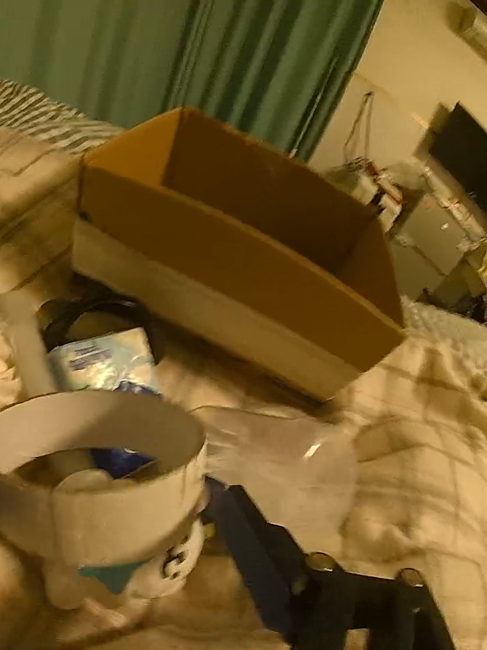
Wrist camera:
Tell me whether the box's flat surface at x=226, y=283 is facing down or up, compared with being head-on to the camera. Down.
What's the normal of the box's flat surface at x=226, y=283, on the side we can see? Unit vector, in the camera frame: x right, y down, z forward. (-0.16, 0.62, -0.77)
